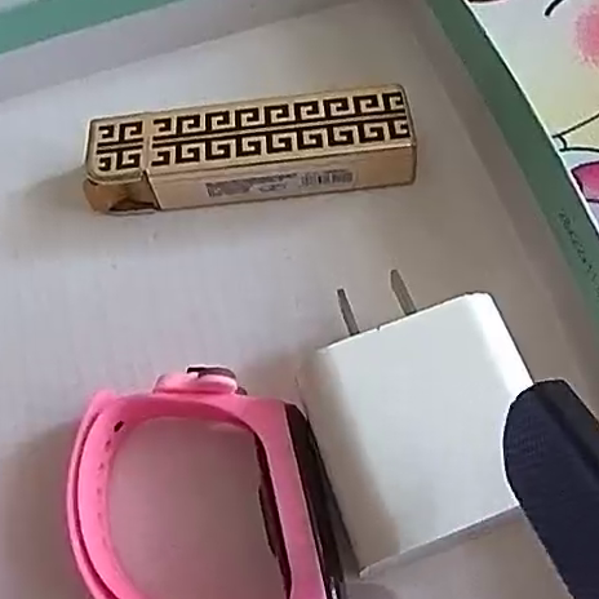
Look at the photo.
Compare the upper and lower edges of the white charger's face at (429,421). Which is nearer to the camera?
the lower edge
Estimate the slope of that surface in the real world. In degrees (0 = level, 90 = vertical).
1 degree
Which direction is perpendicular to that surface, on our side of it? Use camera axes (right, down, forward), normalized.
[-0.06, -0.43, -0.90]
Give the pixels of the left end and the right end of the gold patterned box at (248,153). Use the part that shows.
(83,179) and (413,127)
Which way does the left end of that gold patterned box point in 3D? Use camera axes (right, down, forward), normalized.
[-0.99, 0.14, 0.04]
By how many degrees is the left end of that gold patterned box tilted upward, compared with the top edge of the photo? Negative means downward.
-9
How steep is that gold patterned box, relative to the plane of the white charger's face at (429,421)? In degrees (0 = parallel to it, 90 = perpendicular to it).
2 degrees
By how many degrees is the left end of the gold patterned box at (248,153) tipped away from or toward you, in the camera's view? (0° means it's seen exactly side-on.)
away from me by 5 degrees
